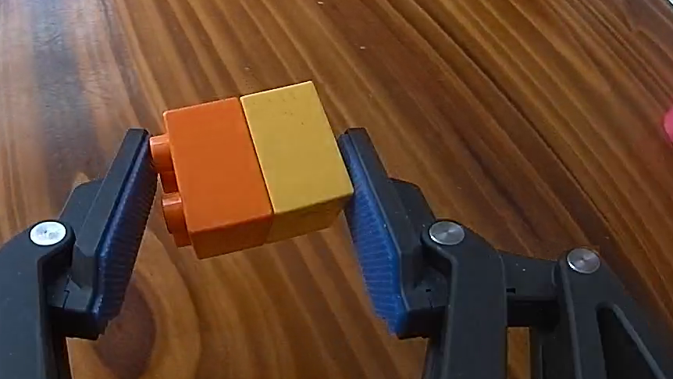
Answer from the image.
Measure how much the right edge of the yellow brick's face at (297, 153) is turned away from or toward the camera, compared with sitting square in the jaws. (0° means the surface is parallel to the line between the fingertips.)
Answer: 0°
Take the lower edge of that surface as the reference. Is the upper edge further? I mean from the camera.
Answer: Yes
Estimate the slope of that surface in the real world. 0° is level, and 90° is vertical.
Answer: 5°
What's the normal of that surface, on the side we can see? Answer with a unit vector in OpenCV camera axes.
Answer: [0.18, -0.36, -0.92]
